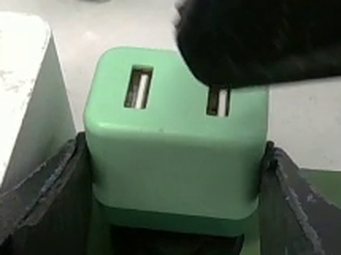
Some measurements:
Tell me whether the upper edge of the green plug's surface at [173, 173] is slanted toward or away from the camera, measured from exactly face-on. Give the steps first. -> Normal (right, down, forward): (-0.09, 0.74, -0.66)
Result: toward the camera
